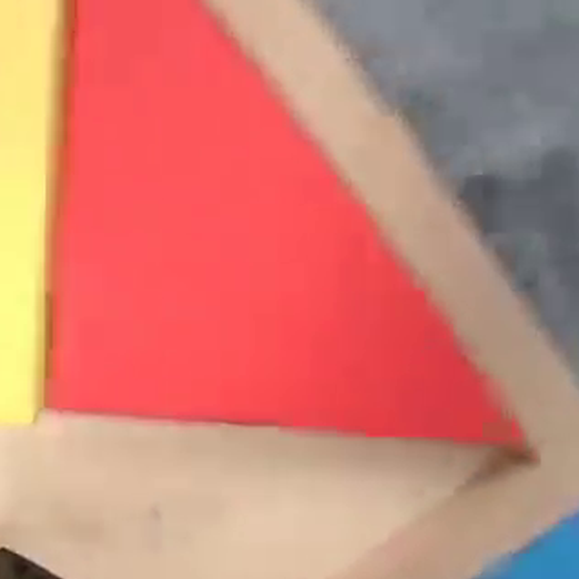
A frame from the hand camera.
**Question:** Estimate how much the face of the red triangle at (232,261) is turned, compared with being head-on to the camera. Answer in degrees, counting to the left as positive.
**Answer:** -16

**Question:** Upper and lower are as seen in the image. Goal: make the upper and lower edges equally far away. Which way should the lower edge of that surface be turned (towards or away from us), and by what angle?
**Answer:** Turn it 6 degrees towards us

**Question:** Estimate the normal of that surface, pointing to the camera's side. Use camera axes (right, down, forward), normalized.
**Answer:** (0.33, 0.13, -0.93)

